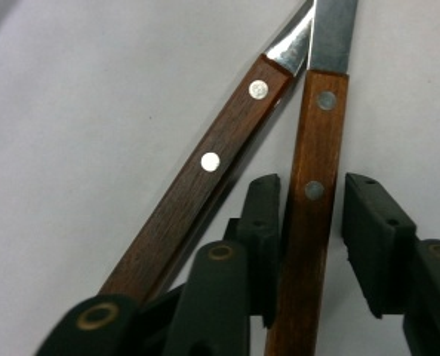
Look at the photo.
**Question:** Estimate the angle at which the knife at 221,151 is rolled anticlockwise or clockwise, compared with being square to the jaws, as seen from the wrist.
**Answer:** 34 degrees clockwise

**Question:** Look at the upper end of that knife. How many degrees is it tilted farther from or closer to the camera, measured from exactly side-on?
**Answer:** 4 degrees closer to the camera

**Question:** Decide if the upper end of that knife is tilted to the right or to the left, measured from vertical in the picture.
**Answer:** to the right

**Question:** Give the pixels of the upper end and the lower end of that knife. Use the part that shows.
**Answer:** 317,5 and 122,304

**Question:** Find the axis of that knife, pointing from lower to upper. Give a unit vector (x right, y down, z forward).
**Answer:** x=0.54, y=-0.84, z=-0.12

